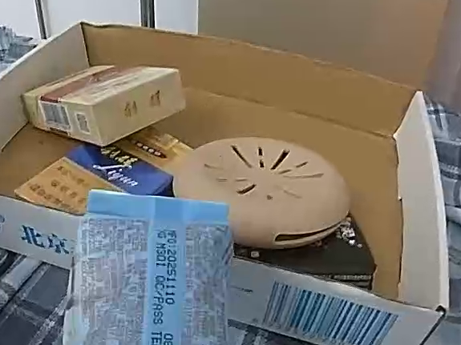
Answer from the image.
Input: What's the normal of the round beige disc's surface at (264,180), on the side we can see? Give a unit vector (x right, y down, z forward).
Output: x=0.10, y=-0.87, z=-0.48
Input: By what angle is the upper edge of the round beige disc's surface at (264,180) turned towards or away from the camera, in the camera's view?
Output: away from the camera by 60 degrees
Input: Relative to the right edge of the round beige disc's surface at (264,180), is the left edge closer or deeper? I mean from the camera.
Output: closer
